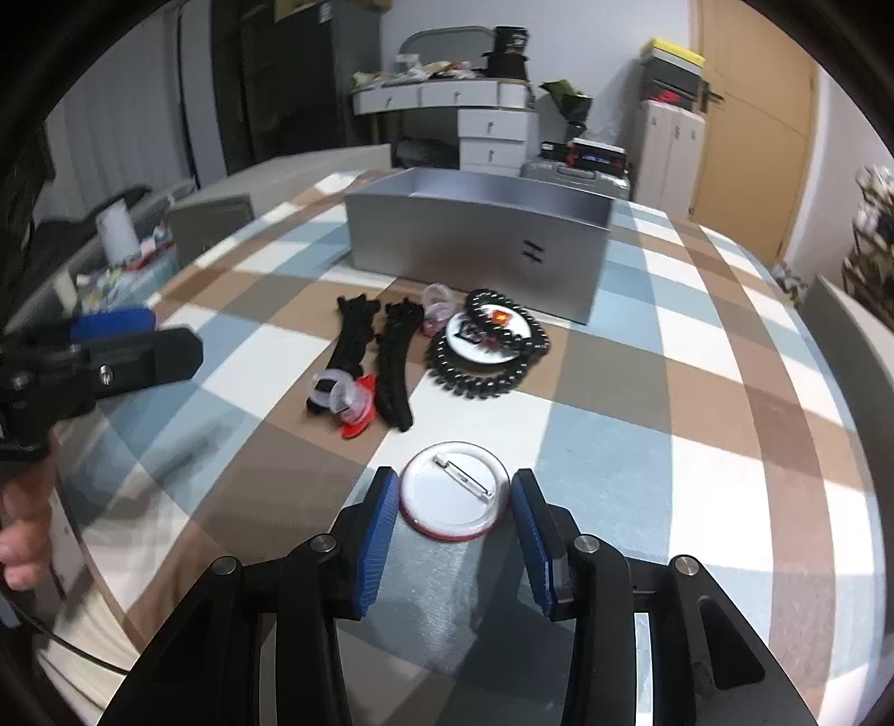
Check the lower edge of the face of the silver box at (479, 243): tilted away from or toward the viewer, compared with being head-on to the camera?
Away from the viewer.
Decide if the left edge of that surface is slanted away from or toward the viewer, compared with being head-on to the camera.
Away from the viewer.
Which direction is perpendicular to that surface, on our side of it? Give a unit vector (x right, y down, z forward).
[-0.45, 0.60, -0.66]
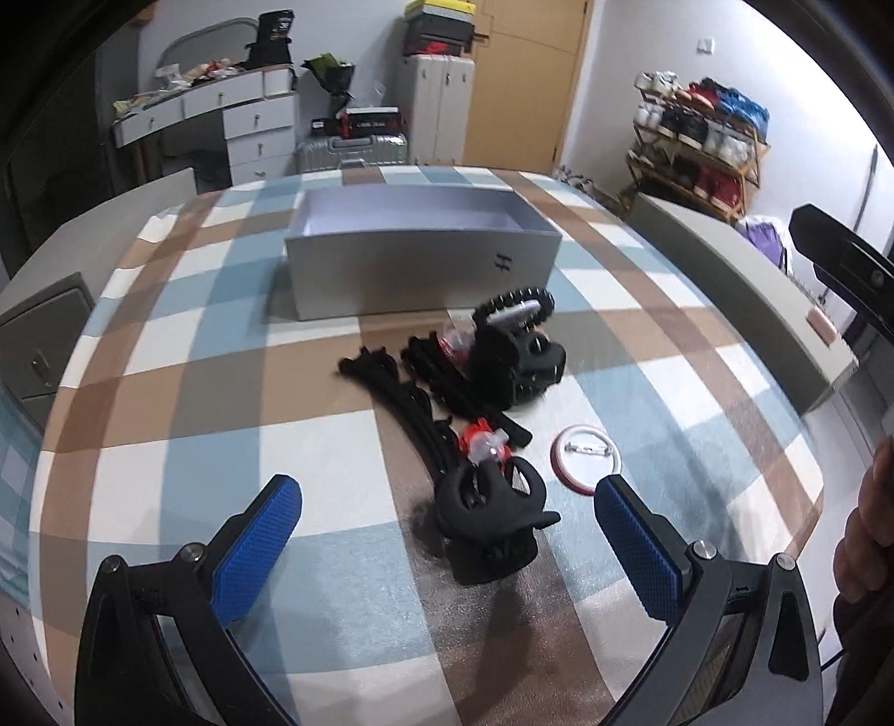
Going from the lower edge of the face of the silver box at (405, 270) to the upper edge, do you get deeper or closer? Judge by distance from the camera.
Closer.
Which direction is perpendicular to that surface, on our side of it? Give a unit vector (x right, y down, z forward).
[0.21, 0.72, -0.66]
